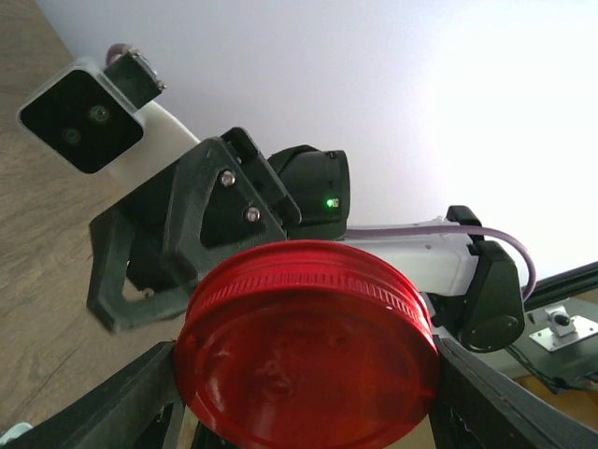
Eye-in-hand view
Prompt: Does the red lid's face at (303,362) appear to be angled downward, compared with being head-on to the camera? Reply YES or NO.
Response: YES

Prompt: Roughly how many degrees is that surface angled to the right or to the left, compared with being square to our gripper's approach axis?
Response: Left by 2°.

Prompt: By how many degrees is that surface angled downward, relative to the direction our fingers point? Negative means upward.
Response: 2

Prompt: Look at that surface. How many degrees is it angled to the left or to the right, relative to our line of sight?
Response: Left by 3°.

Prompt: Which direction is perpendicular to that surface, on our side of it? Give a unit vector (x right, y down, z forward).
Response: [-0.05, 0.45, -0.89]

